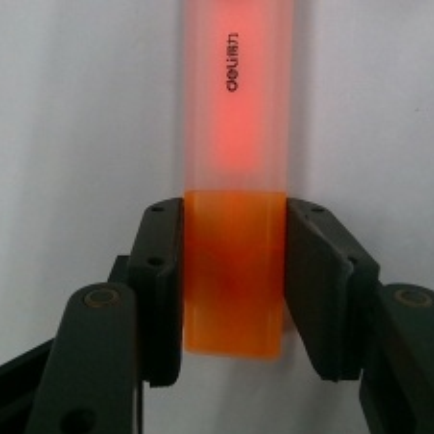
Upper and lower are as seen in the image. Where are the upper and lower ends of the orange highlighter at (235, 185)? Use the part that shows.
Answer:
(238, 0) and (232, 356)
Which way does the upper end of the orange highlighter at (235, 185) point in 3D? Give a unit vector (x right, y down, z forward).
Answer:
x=0.01, y=-0.99, z=-0.13
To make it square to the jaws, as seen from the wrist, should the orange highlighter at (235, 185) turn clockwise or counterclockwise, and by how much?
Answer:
0 deg
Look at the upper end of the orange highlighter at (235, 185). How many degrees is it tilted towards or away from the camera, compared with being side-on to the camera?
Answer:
towards by 4 deg
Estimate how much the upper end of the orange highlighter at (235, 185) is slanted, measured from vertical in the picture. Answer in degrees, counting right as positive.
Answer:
1
